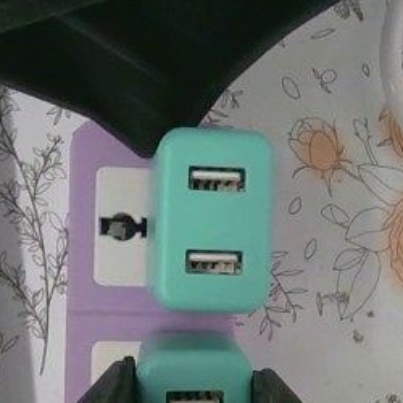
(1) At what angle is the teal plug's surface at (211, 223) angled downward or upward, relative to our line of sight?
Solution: Up by 3 deg
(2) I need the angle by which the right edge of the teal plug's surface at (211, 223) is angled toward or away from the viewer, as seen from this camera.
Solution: Away by 7 deg
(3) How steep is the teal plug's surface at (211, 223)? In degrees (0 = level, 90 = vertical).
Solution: 1 deg
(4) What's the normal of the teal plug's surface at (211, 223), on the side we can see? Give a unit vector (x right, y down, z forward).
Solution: (0.10, -0.09, -0.99)
